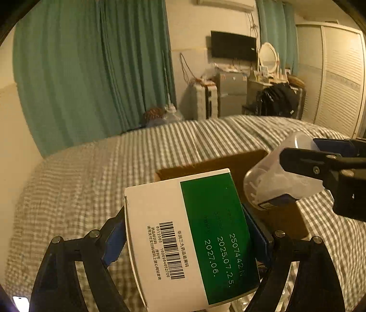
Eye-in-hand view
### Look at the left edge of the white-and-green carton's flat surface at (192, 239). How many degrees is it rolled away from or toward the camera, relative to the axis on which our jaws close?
1 degree away

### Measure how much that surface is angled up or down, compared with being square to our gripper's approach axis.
44 degrees up

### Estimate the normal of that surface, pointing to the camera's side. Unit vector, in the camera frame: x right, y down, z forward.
x=-0.03, y=-0.53, z=-0.84

